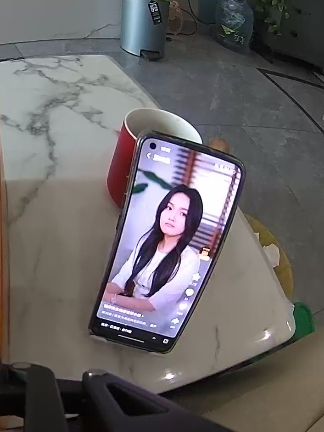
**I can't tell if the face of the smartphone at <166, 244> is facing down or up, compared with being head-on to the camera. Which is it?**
down

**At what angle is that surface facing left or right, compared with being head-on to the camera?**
7° right

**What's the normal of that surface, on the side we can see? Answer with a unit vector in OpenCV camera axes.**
[0.10, 0.35, -0.93]

